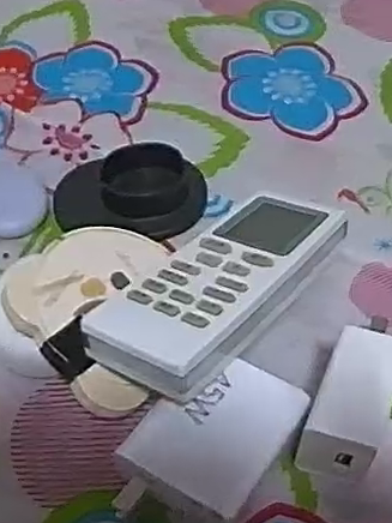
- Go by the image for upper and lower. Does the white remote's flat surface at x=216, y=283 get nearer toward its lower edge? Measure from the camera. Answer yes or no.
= yes
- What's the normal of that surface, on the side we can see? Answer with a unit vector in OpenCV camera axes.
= [-0.02, -0.84, -0.55]
